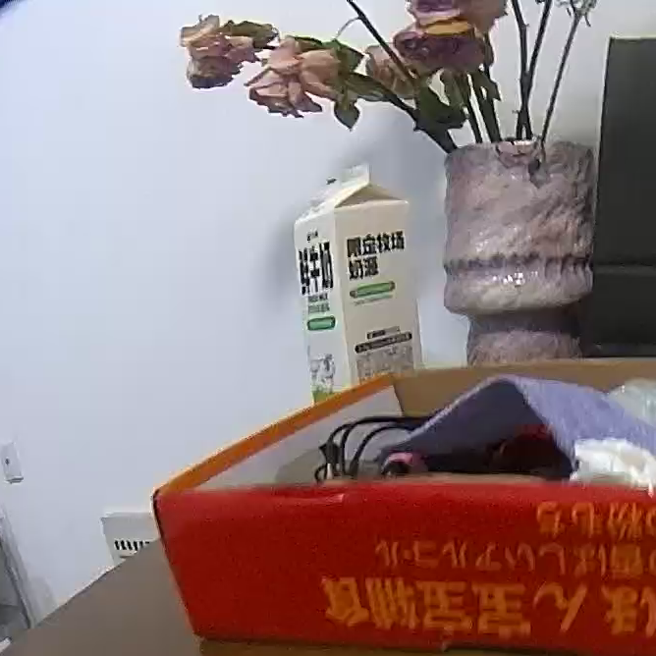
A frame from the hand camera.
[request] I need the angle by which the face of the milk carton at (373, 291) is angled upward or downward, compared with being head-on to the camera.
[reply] 3° up
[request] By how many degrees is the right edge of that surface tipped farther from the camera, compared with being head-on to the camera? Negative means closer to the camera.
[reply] 30
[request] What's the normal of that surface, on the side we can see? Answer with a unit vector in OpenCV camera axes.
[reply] x=0.45, y=-0.02, z=-0.89
